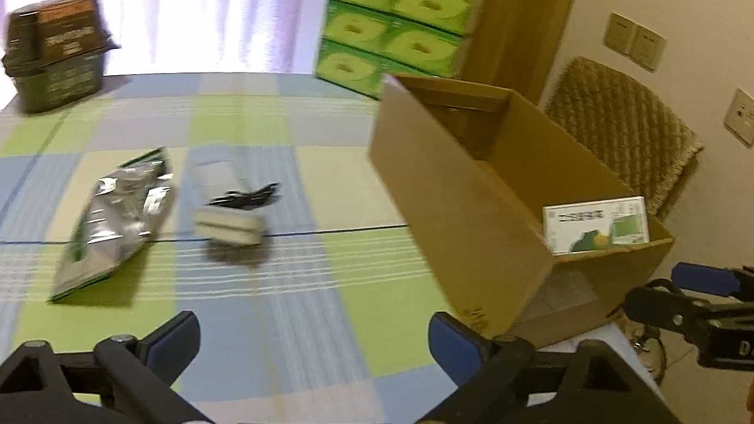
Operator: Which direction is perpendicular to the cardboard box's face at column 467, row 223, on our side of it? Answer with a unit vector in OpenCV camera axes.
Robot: (-0.92, 0.06, -0.38)
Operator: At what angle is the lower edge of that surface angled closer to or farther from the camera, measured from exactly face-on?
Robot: 7° farther.
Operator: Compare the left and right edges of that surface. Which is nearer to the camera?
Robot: Right.
